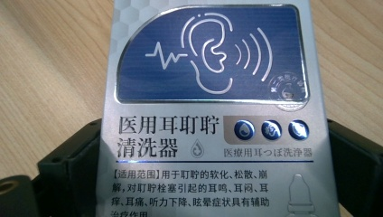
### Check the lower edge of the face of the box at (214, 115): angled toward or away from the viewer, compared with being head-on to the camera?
Toward the viewer

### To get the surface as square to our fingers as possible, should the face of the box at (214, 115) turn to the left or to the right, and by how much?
Turn it to the right by 1°

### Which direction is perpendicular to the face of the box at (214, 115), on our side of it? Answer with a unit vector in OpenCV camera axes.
[0.00, -0.19, -0.98]

